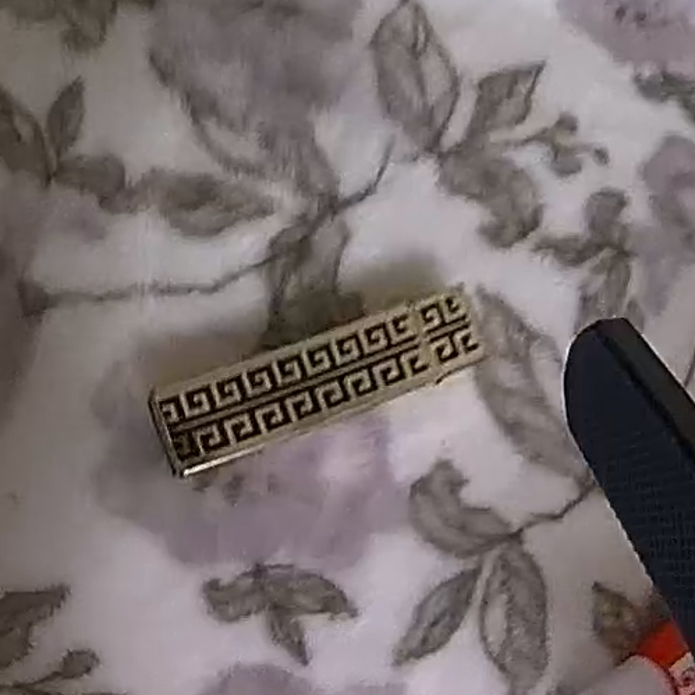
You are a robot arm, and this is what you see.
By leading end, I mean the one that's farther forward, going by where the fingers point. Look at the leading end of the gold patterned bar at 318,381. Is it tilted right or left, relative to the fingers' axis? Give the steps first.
Ends: right 474,316; left 159,438
Axis, left to right (right, down, forward): x=0.89, y=-0.35, z=0.30
Fingers: x=-0.14, y=-0.54, z=0.83
Result: right
